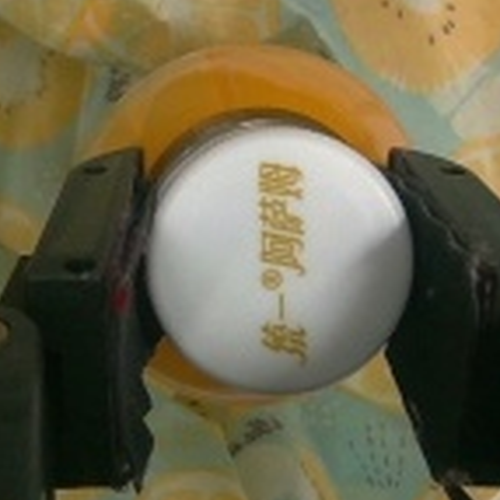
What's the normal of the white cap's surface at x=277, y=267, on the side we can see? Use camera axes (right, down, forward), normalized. (0.06, 0.12, -0.99)
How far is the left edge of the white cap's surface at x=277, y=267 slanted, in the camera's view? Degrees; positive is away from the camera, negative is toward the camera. -5
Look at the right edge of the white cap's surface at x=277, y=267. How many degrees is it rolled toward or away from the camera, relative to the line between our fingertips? 1 degree toward
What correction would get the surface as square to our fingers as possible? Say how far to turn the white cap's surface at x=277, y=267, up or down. turn it 15 degrees down
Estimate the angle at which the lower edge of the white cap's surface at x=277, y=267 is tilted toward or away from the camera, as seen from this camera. 8 degrees away
